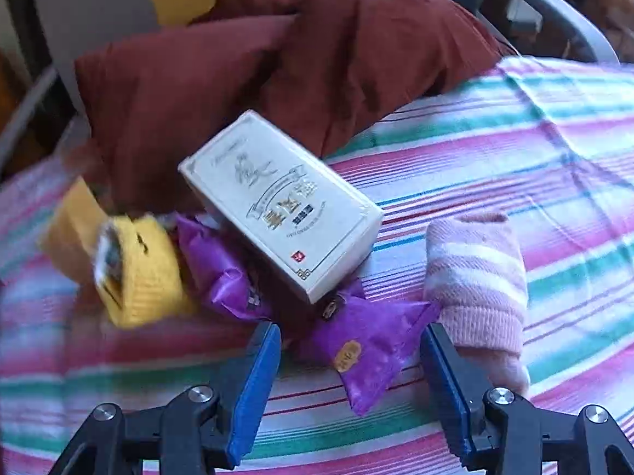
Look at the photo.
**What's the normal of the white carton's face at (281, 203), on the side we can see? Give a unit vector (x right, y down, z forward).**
x=-0.06, y=-0.37, z=-0.93

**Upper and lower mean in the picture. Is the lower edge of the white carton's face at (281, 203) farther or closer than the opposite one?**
Closer.

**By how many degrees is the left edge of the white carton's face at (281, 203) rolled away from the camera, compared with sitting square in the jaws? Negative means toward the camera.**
-1

